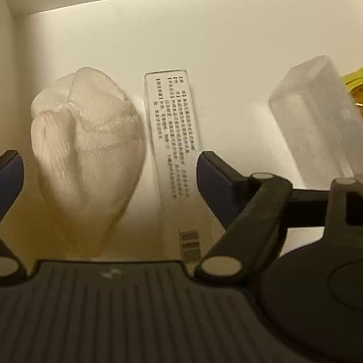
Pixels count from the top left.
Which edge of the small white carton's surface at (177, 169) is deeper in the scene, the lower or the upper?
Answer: upper
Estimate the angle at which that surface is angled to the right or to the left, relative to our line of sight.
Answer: 7° right
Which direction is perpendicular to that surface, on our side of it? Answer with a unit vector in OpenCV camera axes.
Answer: [0.12, -0.20, -0.97]
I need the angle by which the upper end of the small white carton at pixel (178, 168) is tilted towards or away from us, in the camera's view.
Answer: 13° away
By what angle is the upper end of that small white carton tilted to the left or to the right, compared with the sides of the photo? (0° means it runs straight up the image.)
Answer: 9° left
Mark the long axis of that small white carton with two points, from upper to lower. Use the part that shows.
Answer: (162, 71) and (192, 265)
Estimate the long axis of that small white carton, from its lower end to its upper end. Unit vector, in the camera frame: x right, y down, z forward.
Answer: [-0.16, -0.97, 0.18]
